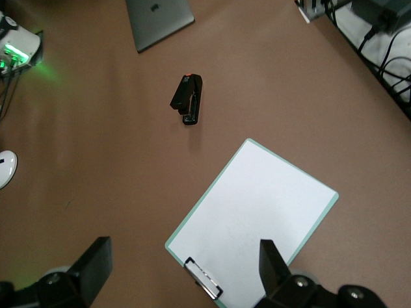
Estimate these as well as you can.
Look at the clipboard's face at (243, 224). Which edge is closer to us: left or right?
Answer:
right
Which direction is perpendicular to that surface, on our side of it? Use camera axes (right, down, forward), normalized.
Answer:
x=-0.34, y=-0.35, z=-0.87
